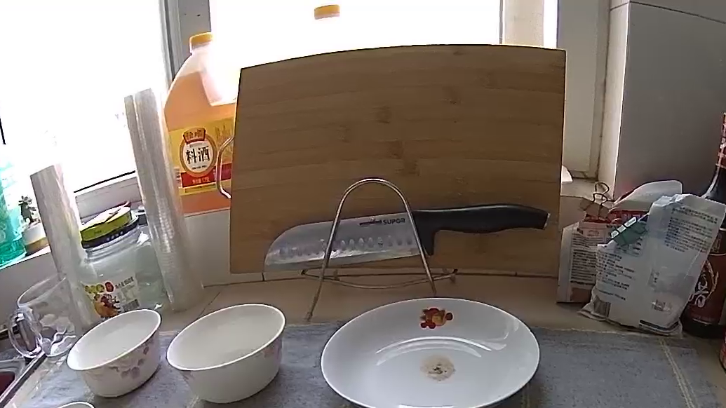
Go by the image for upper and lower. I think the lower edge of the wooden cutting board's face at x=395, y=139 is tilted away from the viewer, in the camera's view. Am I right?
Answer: No
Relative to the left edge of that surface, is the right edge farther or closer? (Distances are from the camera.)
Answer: Closer
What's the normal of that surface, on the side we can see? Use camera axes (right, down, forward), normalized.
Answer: [-0.27, -0.11, -0.96]
